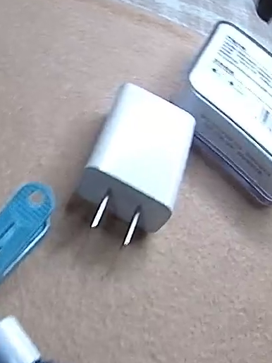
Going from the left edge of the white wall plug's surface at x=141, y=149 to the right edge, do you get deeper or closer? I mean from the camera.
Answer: deeper
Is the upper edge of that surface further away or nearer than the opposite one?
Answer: further away
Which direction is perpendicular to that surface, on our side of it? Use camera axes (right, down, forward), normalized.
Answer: [0.33, -0.48, -0.81]
